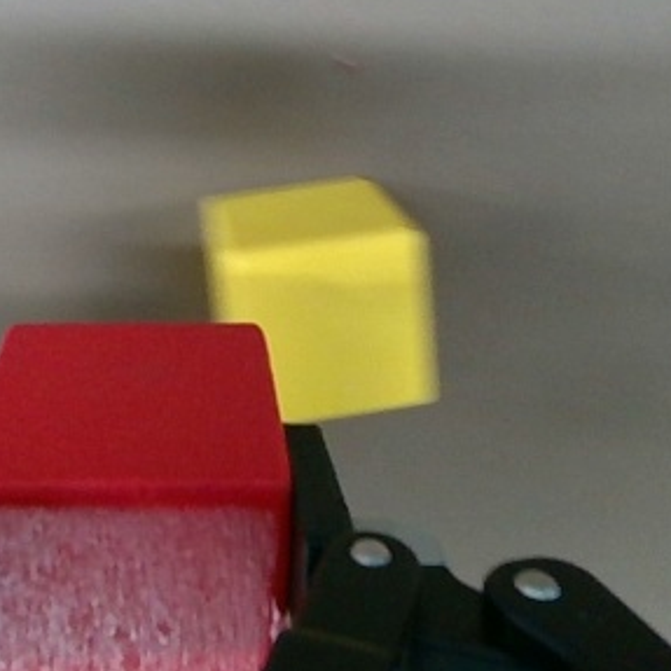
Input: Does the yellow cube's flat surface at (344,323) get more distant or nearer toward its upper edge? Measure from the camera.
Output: Nearer.
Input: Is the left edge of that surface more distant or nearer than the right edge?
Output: Nearer.
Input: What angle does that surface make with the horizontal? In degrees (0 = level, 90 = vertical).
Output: 4°.
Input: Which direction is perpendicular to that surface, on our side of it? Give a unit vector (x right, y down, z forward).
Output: (0.24, 0.39, -0.89)
